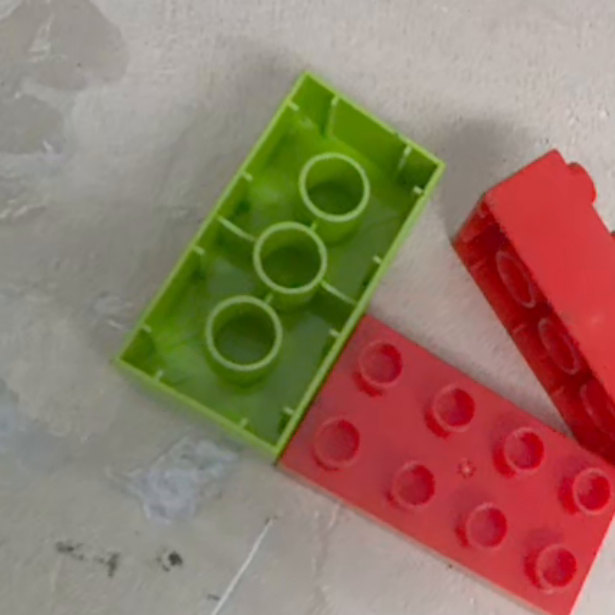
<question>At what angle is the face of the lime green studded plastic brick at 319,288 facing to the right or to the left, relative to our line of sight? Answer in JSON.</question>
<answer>{"direction": "right", "degrees": 2}</answer>
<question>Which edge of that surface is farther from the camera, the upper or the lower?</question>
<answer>Upper</answer>
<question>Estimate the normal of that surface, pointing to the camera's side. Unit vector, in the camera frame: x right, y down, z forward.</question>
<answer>[0.02, -0.31, -0.95]</answer>
